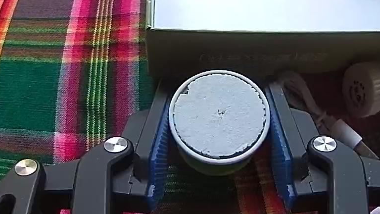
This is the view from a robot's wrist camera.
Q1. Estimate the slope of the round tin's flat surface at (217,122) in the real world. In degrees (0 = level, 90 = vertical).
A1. 5°

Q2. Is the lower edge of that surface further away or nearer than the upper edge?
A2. Nearer

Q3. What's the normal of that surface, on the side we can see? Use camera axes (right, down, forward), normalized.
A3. (-0.01, -0.34, -0.94)

